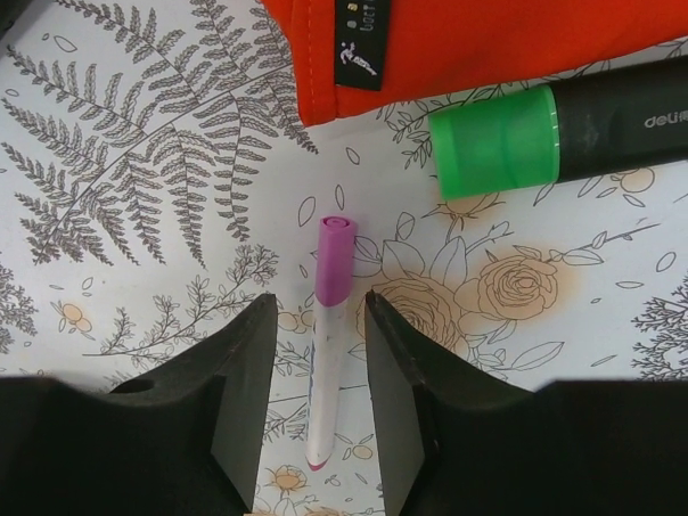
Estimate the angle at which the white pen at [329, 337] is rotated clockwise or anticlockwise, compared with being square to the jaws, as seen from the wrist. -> 3 deg clockwise
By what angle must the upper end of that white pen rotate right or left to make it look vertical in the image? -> Turn it 4 deg left
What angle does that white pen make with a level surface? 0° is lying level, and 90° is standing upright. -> 2 deg
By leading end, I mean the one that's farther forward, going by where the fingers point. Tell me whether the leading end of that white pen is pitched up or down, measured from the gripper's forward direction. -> Up
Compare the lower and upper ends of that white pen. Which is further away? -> Lower
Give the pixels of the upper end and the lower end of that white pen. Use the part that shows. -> [338, 216] and [318, 470]
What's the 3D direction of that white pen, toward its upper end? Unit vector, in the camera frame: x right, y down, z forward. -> x=0.07, y=-0.85, z=-0.52
